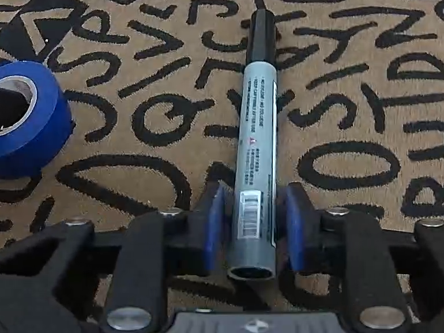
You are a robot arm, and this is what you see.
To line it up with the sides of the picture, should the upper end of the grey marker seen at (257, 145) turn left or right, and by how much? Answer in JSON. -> {"turn": "left", "degrees": 2}
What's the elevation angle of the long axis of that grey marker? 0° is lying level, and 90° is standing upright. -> 7 degrees
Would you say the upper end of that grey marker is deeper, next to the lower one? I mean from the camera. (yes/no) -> yes
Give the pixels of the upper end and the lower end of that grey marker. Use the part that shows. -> (261, 9) and (252, 281)
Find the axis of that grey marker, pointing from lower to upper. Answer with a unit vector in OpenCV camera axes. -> [0.08, -0.79, 0.61]
